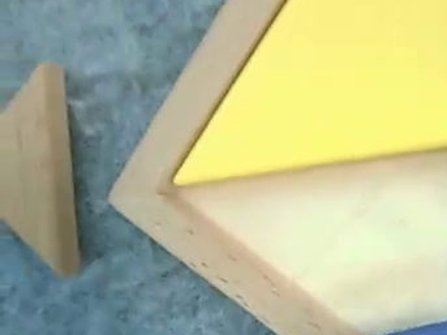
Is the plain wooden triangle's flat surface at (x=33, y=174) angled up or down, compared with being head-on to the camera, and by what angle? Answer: 0 deg
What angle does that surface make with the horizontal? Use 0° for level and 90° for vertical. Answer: 6 deg
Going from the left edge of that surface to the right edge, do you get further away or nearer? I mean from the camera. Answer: nearer
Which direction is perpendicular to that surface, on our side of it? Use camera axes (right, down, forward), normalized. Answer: x=-0.40, y=-0.03, z=-0.92
